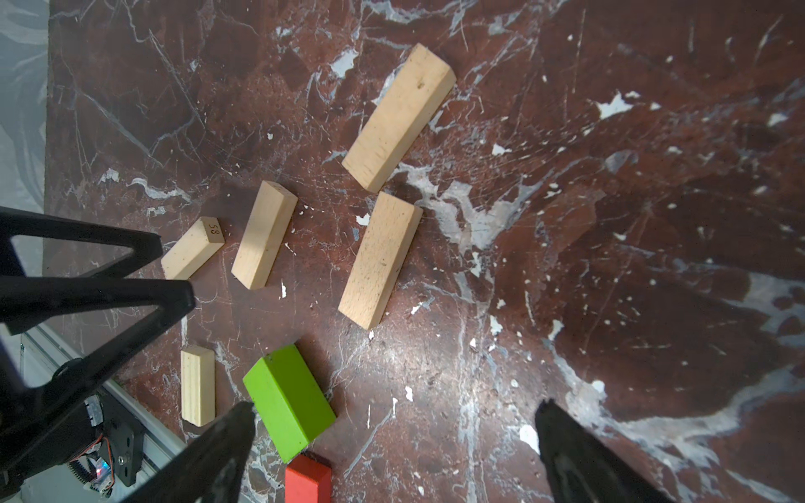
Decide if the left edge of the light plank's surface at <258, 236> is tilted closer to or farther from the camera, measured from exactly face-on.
farther
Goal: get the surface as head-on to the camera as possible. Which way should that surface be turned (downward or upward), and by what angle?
0 deg
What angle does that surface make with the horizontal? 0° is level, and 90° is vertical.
1 deg
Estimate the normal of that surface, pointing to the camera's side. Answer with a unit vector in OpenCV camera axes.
[-0.39, 0.04, -0.92]
